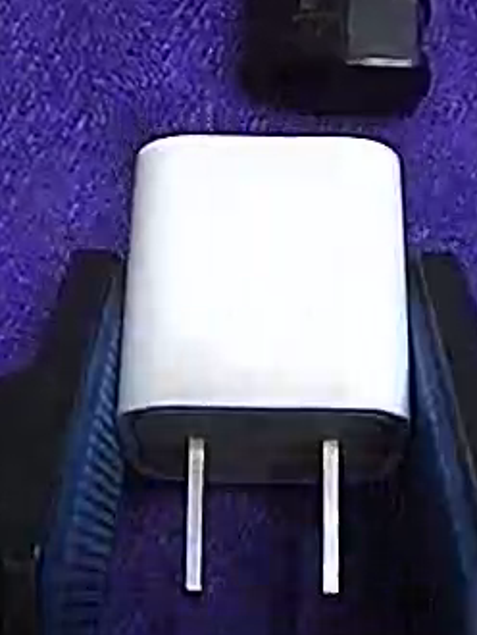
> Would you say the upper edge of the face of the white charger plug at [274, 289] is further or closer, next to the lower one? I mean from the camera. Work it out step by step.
Normal (right, down, forward): x=-0.01, y=-0.36, z=-0.93
Result: Further.
